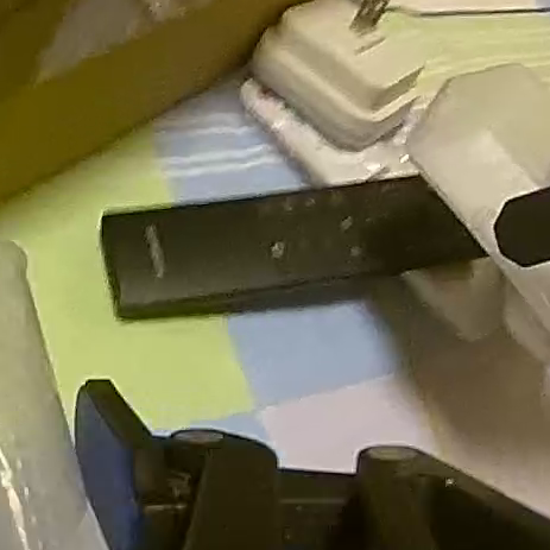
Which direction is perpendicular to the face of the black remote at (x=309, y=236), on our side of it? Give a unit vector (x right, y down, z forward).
[0.15, -0.44, -0.89]
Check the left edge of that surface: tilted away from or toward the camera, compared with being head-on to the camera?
toward
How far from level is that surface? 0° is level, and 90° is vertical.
16°
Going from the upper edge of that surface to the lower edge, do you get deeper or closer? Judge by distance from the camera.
closer
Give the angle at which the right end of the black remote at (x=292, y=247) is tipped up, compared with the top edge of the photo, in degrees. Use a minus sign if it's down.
12
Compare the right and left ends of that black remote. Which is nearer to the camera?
left
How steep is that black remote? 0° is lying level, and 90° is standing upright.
15°
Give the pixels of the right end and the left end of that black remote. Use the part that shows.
(x=477, y=207) and (x=105, y=284)
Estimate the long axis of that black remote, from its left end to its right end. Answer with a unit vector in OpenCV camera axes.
[0.95, -0.18, 0.26]
